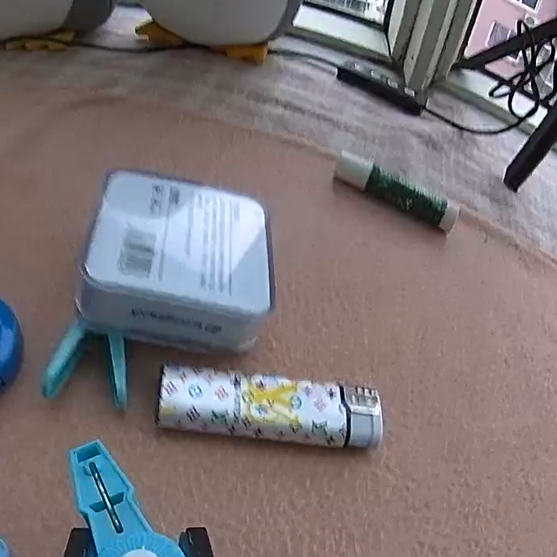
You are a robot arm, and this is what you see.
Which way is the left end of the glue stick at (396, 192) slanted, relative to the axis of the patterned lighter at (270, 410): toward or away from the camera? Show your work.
Ends: left (337, 163); right (453, 224)
Axis, right to left (right, down, forward): (-0.90, -0.43, 0.10)
Other ends: left (157, 393); right (383, 429)
Other axis, right to left: (-0.98, -0.16, -0.14)
Result: away

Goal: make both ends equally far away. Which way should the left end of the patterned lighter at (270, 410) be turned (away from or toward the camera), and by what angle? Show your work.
Ends: left (157, 393); right (383, 429)
Axis, right to left (right, down, forward): (-0.98, -0.16, -0.14)
Result: turn it away from the camera by 10°

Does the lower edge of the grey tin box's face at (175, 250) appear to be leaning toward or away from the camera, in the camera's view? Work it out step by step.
Normal (right, down, forward): (0.36, -0.65, -0.67)
Result: toward

